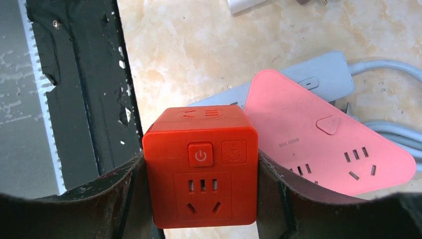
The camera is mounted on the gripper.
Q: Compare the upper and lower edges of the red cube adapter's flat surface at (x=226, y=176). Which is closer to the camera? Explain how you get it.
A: Normal (right, down, forward): (0.02, 0.23, -0.97)
Result: the upper edge
